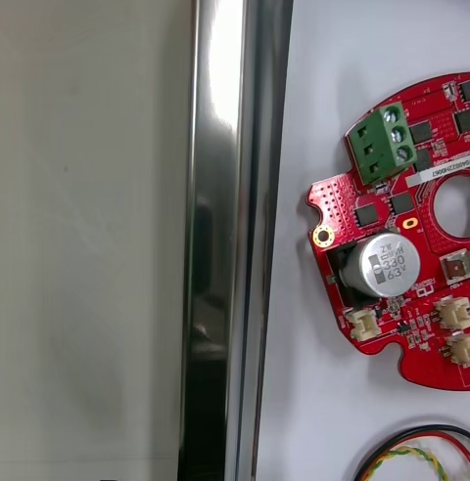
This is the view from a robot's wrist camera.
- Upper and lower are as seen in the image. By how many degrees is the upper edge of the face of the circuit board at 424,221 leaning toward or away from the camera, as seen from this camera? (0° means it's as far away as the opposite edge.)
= away by 10°
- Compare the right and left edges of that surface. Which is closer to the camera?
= left
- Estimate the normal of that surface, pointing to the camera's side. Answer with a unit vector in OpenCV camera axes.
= x=0.07, y=-0.12, z=-0.99
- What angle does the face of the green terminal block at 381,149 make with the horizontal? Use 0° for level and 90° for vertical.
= 74°
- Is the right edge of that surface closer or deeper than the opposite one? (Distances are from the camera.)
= closer
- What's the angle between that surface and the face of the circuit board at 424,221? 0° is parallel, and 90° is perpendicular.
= 75°
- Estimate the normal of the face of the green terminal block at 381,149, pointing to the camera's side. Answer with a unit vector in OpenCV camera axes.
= x=-0.90, y=0.26, z=-0.35
